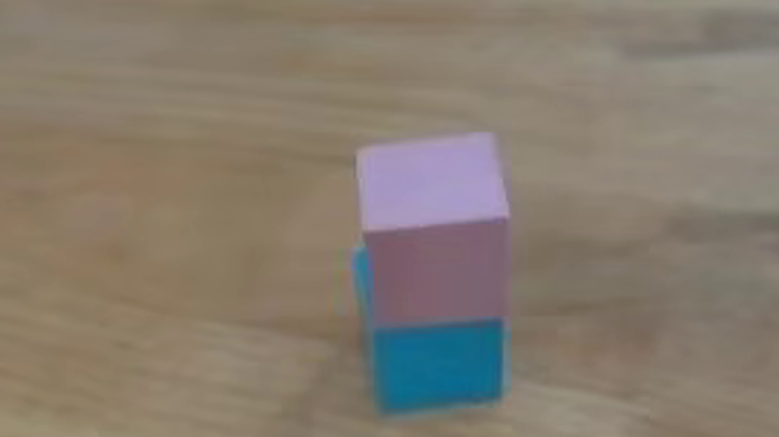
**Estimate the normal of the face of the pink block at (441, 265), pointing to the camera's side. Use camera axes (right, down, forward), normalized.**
x=0.10, y=0.65, z=-0.76

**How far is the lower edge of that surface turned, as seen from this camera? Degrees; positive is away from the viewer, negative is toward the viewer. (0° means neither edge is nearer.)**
43

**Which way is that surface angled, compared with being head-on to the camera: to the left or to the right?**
Right

